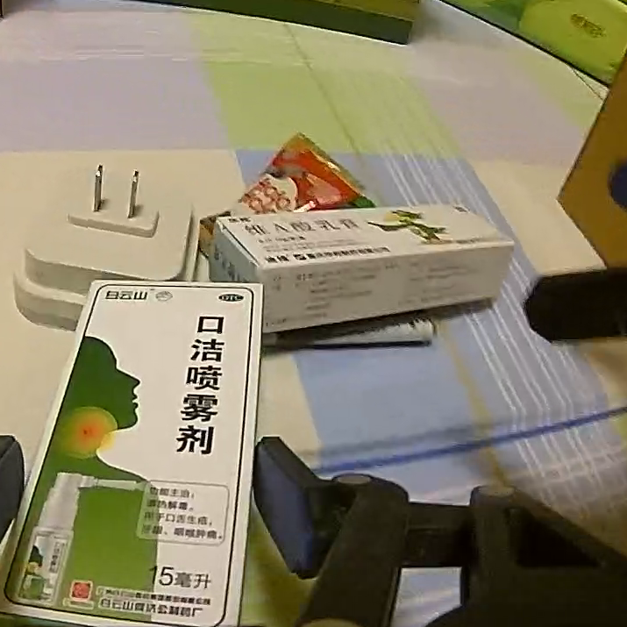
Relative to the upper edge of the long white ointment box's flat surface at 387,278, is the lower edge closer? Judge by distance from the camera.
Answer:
no
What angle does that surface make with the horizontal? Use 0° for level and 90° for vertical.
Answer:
76°
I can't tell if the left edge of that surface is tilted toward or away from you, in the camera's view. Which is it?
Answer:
toward
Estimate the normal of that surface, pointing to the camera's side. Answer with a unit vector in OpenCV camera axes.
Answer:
(0.47, 0.57, -0.67)
